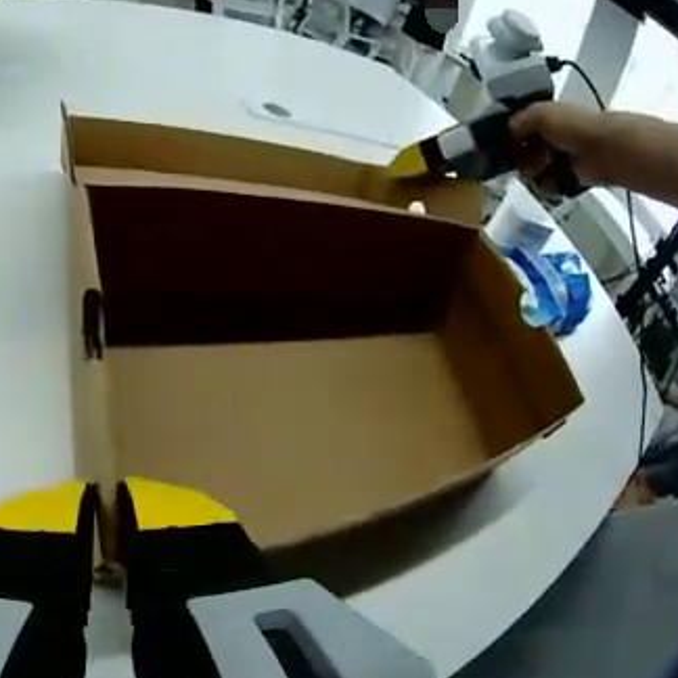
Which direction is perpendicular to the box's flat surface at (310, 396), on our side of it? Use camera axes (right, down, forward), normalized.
x=0.50, y=-0.58, z=-0.65
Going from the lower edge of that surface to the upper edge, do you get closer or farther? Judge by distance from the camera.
farther
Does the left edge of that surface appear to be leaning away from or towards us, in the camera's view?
towards us
